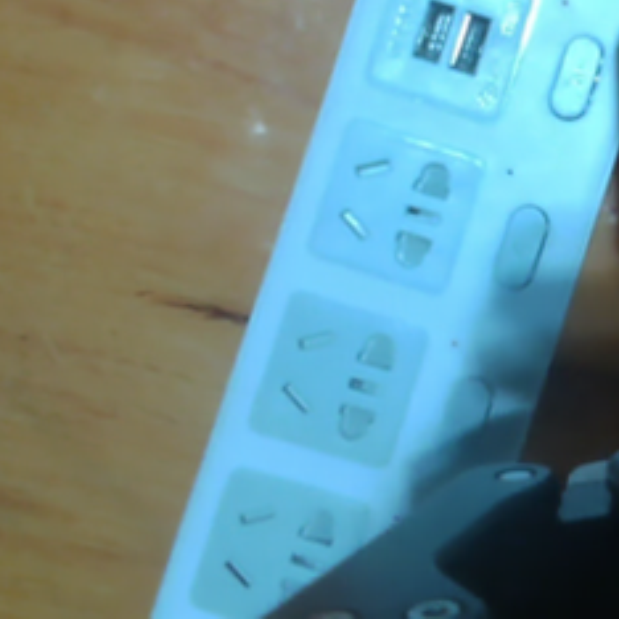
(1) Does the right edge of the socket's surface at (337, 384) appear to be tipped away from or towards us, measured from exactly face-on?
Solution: towards us
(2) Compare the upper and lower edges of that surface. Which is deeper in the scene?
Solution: the lower edge
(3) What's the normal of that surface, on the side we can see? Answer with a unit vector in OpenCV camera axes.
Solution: (-0.21, 0.12, -0.97)
